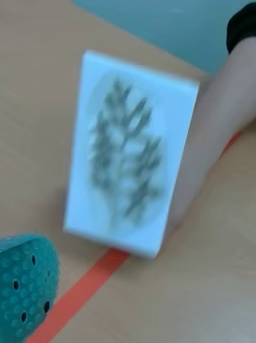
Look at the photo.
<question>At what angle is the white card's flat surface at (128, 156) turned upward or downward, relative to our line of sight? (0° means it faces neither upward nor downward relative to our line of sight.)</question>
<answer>Downward by 7 degrees.</answer>
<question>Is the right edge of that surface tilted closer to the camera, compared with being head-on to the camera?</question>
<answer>Yes.</answer>
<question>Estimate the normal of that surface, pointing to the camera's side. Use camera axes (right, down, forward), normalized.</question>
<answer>x=-0.27, y=0.16, z=-0.95</answer>
